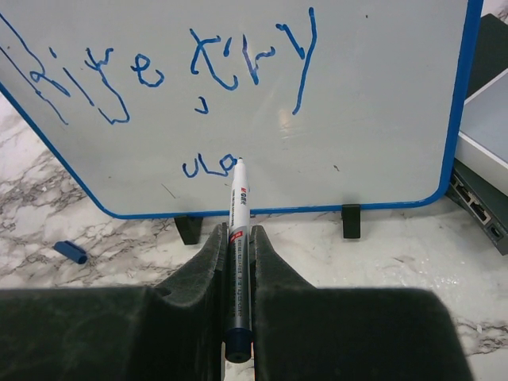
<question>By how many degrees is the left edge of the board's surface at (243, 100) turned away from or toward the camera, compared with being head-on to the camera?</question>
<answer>14 degrees away</answer>
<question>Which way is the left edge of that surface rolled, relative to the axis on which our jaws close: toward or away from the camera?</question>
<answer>Away</answer>
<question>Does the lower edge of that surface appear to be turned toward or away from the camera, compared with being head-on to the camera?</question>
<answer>Away</answer>
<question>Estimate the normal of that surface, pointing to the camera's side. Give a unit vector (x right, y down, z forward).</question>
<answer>x=-0.18, y=0.68, z=-0.71</answer>
